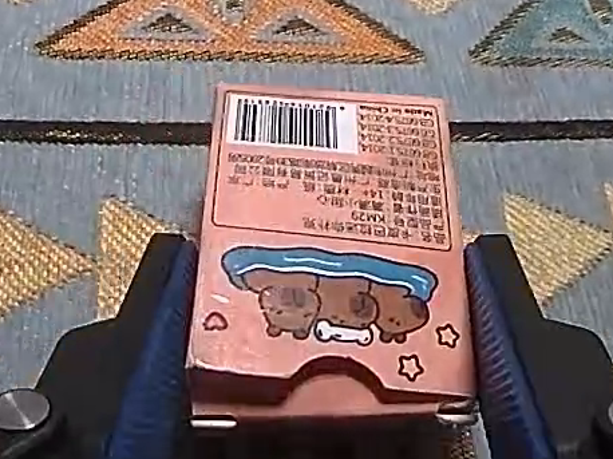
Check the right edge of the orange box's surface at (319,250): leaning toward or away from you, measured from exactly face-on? Away.
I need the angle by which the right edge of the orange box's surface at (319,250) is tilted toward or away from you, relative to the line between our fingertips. Away by 8°.
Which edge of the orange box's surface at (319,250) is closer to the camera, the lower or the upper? Lower.
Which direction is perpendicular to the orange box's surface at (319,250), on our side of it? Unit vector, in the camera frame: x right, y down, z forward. (0.13, -0.57, -0.81)
